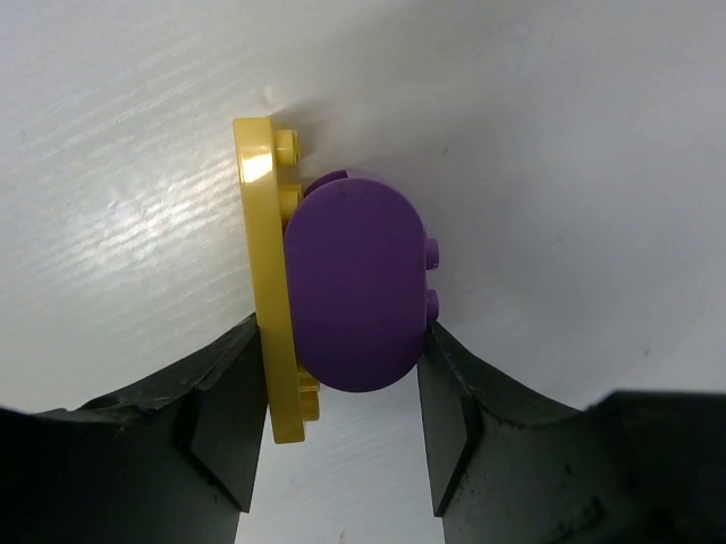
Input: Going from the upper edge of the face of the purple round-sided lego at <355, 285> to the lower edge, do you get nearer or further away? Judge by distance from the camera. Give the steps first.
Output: Normal (right, down, forward): x=0.00, y=0.25, z=-0.97
Result: Further away.
